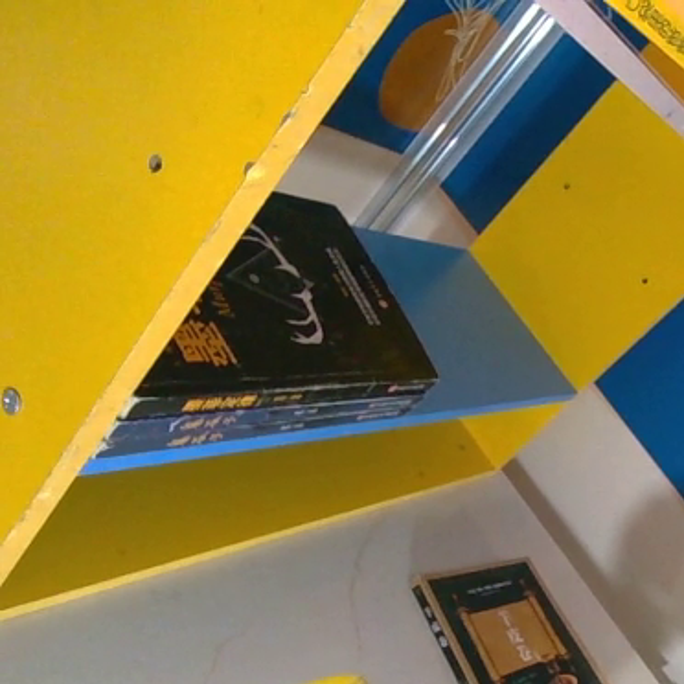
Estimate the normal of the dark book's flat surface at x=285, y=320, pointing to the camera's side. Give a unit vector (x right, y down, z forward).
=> [0.57, -0.61, -0.55]
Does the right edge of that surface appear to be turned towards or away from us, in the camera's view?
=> away
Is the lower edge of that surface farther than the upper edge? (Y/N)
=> N
